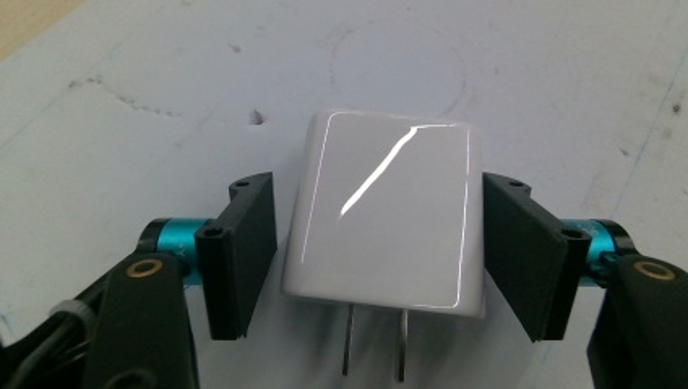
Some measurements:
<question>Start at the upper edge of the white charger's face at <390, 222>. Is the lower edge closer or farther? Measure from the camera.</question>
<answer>Closer.</answer>
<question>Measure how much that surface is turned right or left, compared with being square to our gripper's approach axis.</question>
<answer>0°.</answer>
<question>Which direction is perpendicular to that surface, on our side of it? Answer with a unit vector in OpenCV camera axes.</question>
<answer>x=0.00, y=-0.29, z=-0.96</answer>
